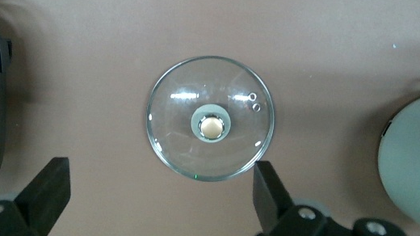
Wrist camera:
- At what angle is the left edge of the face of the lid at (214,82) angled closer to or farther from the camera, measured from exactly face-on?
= closer by 4 deg
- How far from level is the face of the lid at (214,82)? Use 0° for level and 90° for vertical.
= 0 deg
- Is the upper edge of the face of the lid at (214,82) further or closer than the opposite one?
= closer
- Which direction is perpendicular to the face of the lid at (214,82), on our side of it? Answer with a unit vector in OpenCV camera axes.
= [0.05, 0.26, -0.97]
